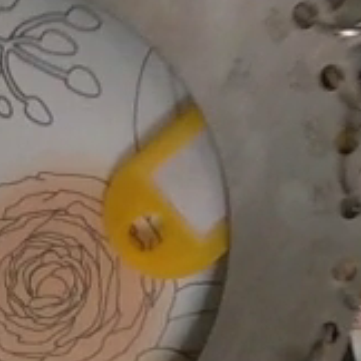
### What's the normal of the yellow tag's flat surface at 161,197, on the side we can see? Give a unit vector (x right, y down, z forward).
[0.33, 0.18, -0.93]

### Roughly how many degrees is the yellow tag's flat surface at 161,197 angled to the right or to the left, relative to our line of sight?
18° right.

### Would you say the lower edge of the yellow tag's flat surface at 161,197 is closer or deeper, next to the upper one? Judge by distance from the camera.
Deeper.

